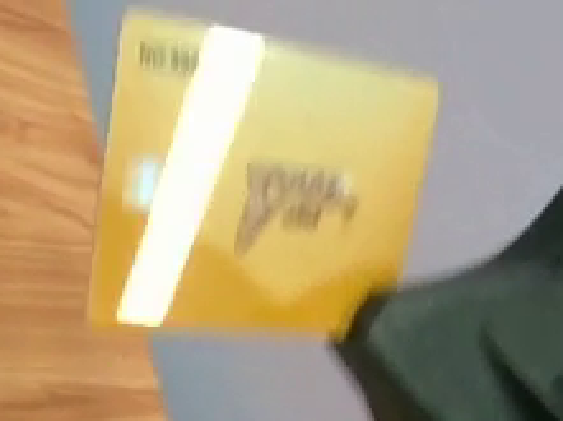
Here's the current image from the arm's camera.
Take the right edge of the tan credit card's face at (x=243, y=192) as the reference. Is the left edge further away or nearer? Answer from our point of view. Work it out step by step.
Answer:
Normal (right, down, forward): (0.68, 0.14, -0.72)
Result: Nearer
